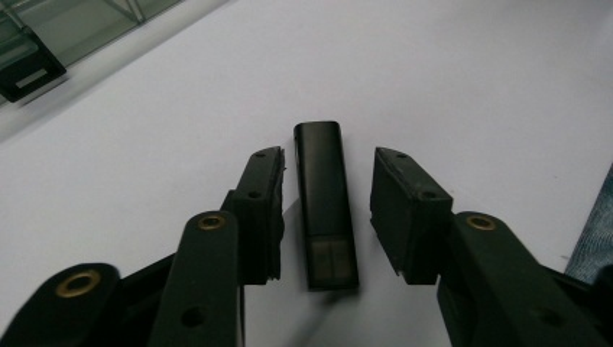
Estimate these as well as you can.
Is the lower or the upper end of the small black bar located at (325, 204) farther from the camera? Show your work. Ends: upper (316, 121); lower (335, 291)
Axis, lower to upper (right, down, forward): [-0.08, -0.88, 0.46]
Result: The upper end.
